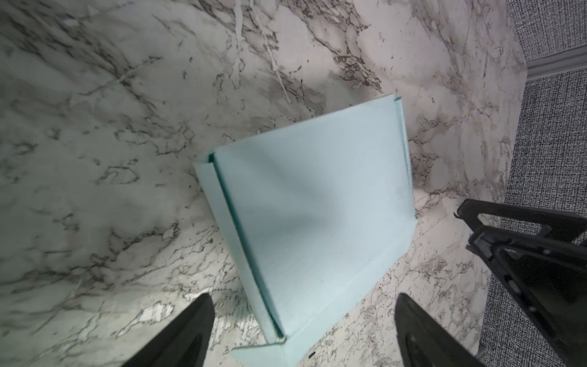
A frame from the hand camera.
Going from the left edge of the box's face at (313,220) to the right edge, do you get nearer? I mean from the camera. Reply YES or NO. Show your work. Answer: Normal (right, down, forward): [0.50, 0.03, -0.87]
Result: NO
